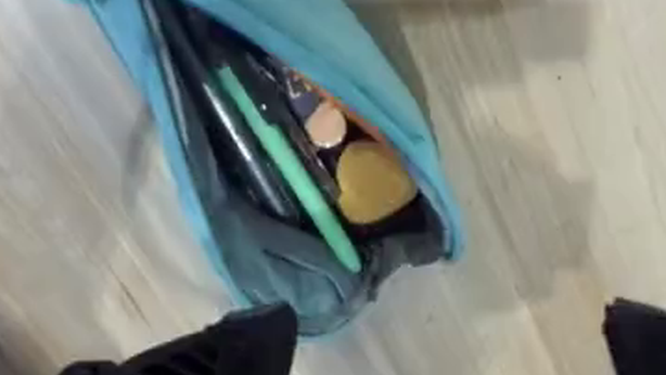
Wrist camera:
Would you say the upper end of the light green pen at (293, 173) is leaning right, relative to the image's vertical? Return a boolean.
false
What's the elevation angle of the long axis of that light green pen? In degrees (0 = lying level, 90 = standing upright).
3°
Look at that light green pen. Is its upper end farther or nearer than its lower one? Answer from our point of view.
nearer
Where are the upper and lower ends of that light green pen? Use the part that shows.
(222, 66) and (360, 271)
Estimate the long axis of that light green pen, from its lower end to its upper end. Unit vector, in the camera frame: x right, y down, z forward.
[-0.52, -0.81, -0.28]
